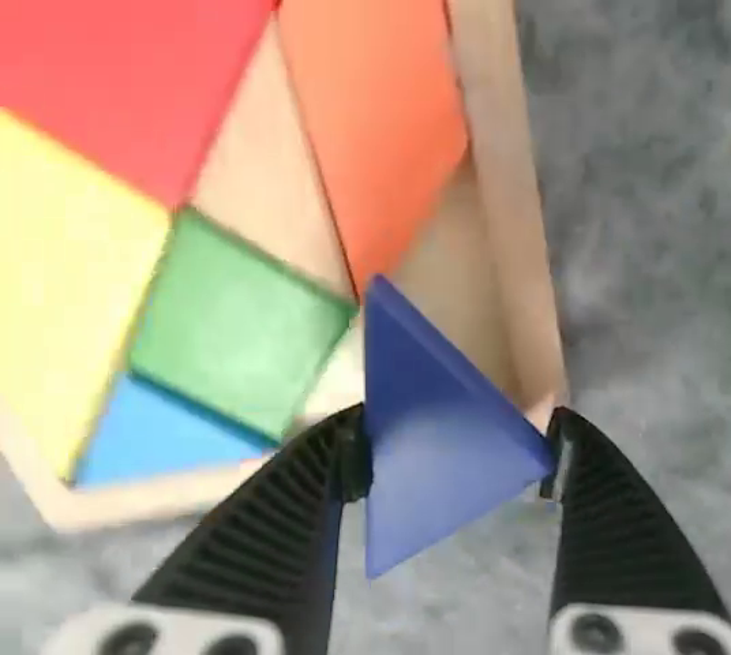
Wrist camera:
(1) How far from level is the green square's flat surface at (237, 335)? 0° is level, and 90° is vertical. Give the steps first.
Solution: Normal (right, down, forward): (-0.15, 0.47, -0.87)
Up: (-0.16, 0.45, -0.88)
Result: 2 degrees
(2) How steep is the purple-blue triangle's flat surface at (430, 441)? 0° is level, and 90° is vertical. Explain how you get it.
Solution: Normal (right, down, forward): (-0.30, 0.45, -0.84)
Up: (-0.16, 0.45, -0.88)
Result: 9 degrees
